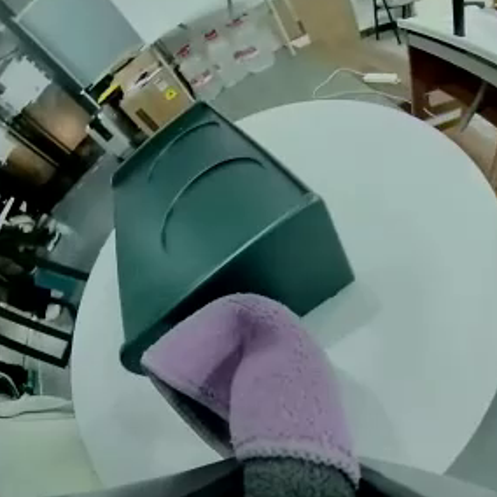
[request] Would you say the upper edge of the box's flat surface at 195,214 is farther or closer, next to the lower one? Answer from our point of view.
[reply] Farther
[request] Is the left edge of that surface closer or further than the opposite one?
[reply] Further
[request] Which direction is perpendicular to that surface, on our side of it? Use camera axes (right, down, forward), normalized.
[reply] x=-0.51, y=-0.54, z=-0.67
